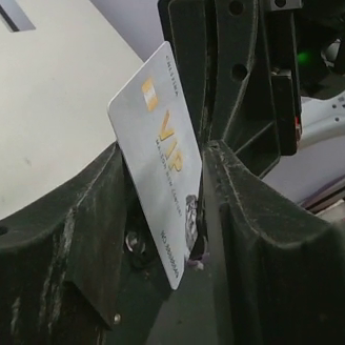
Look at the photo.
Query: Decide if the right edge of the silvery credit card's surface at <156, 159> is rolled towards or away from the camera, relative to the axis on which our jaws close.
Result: away
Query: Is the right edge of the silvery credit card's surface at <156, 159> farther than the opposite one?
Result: yep
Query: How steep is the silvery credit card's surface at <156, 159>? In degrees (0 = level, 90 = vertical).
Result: 32°
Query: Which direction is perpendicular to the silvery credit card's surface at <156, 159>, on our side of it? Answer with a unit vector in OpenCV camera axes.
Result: [0.91, 0.01, -0.42]
